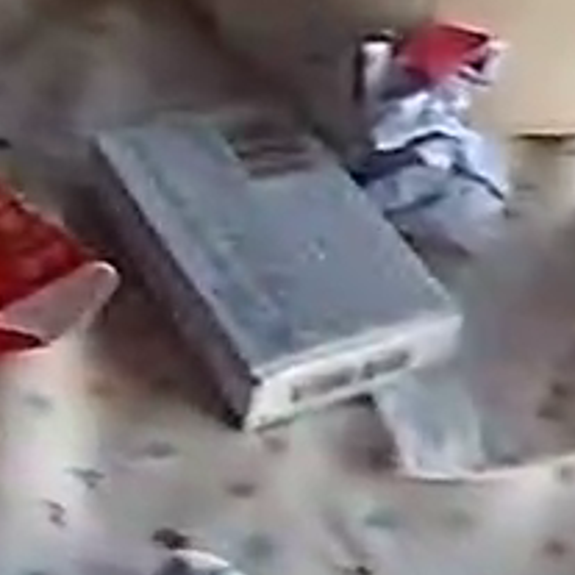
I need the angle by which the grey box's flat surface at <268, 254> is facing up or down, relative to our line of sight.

49 degrees up

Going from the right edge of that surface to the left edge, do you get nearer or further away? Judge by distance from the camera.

nearer

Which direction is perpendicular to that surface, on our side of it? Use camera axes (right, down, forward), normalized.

x=0.10, y=-0.74, z=-0.67

